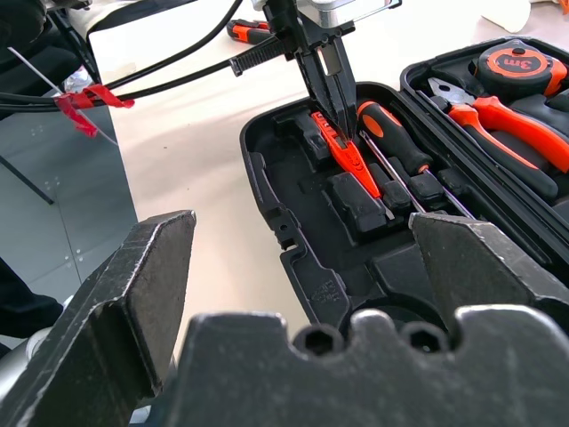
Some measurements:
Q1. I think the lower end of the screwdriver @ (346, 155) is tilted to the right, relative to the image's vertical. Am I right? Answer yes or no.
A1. Yes.

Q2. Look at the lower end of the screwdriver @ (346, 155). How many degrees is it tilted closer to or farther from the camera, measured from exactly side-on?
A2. Closer to the camera by 35 degrees.

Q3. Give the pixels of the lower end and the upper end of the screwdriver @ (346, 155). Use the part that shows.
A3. (380, 197) and (312, 113)

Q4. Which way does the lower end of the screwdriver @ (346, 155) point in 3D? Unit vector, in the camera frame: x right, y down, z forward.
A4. x=0.42, y=0.73, z=-0.54

